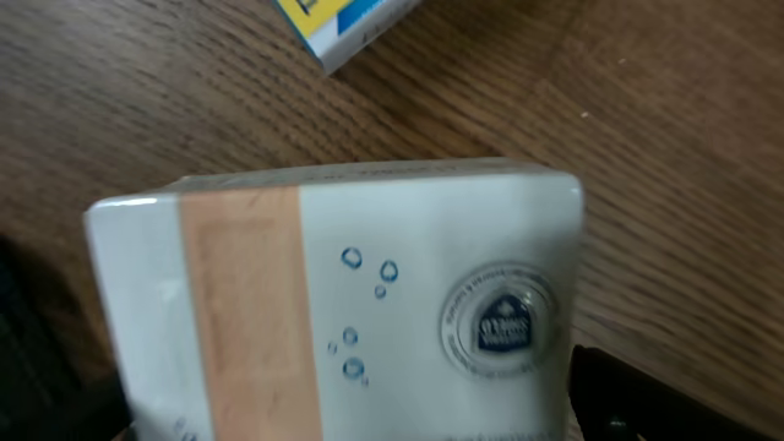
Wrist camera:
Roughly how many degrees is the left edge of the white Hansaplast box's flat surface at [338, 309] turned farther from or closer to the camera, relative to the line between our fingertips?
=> 4° closer to the camera
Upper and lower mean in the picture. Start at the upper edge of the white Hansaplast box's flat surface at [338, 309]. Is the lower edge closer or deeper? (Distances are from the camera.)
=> deeper
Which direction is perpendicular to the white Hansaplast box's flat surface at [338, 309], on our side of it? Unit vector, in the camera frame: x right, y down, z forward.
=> (0.06, 0.18, -0.98)
